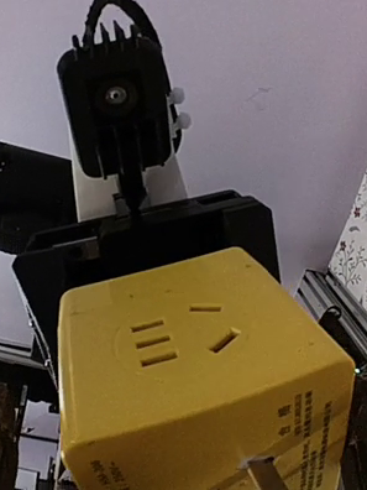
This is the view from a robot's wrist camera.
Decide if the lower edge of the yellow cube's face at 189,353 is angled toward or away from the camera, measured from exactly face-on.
toward
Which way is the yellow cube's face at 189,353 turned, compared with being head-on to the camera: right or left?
left
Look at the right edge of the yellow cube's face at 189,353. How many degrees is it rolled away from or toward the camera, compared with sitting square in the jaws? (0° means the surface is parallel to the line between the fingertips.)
9 degrees toward
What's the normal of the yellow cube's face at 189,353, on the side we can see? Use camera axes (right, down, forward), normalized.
(-0.16, -0.89, -0.43)
